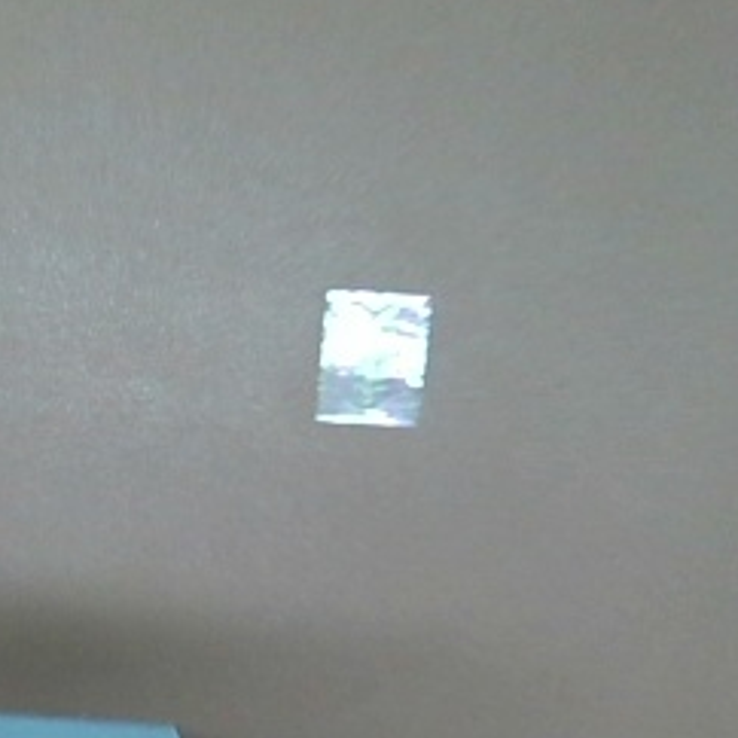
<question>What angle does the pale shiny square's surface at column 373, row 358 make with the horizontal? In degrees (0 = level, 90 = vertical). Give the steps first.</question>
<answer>Normal (right, down, forward): x=0.24, y=-0.05, z=-0.97
Up: x=0.24, y=-0.04, z=-0.97
Result: 1 degree</answer>
